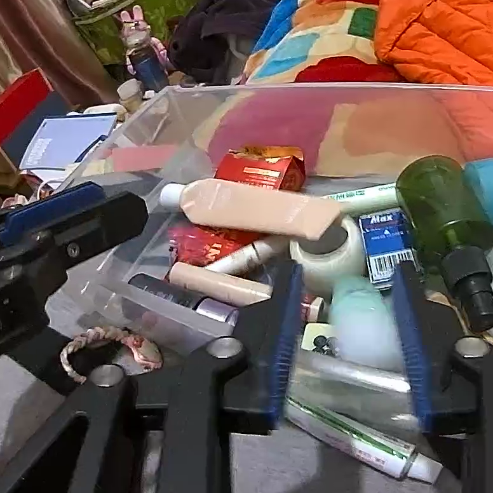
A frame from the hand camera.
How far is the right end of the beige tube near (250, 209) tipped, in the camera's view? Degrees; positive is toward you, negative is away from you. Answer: 43
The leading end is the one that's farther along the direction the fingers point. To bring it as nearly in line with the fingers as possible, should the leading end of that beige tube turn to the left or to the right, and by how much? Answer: Turn it 62 deg to the right
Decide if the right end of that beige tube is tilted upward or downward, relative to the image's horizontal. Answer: Downward
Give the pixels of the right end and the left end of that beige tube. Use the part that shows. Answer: (340, 223) and (160, 193)
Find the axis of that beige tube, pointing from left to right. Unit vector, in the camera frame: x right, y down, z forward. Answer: x=0.74, y=0.17, z=-0.65
